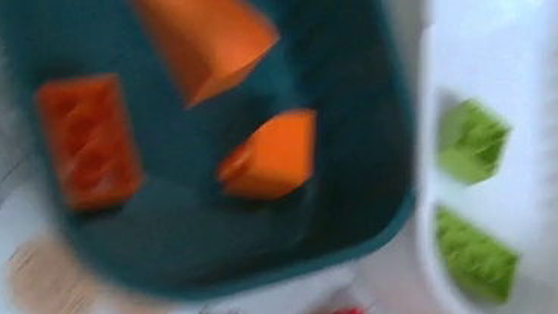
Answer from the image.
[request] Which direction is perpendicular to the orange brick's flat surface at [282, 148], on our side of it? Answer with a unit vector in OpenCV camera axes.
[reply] x=0.47, y=-0.32, z=-0.82
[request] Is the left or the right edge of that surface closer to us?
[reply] Left.
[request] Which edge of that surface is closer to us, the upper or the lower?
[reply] Lower.
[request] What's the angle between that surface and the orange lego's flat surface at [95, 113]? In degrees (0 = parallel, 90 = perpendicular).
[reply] 4°.
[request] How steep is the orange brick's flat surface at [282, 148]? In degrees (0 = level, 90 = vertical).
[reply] 1°.
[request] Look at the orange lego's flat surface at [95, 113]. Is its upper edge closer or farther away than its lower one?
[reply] Farther away.
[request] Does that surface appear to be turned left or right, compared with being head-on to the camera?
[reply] Right.
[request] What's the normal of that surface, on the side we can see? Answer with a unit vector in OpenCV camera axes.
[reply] x=0.52, y=-0.26, z=-0.81
